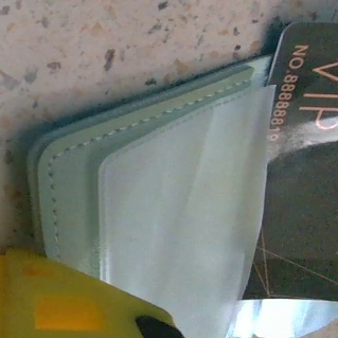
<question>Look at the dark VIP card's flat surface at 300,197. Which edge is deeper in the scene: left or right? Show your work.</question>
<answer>Normal (right, down, forward): (0.27, 0.51, -0.81)
Result: Right.</answer>
